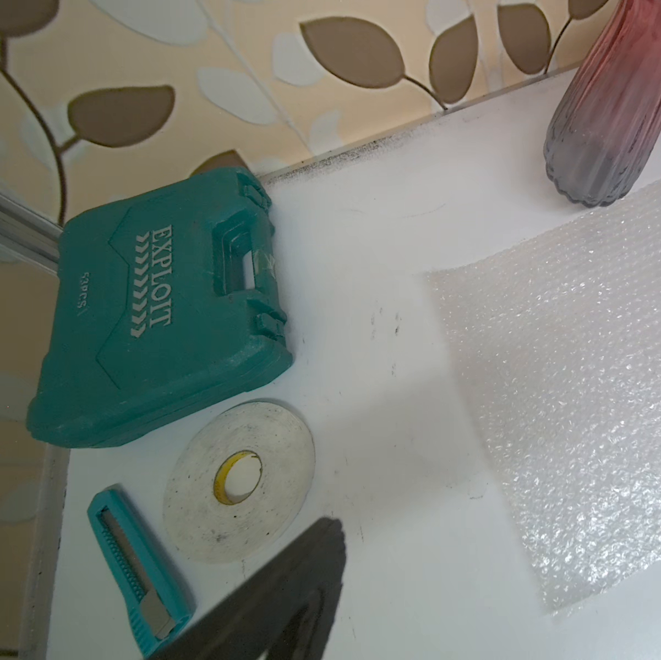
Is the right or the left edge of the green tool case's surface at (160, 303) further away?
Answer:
left
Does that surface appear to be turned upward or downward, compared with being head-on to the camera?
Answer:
up
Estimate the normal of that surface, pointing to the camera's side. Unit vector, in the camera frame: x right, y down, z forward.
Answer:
x=-0.46, y=-0.42, z=-0.78
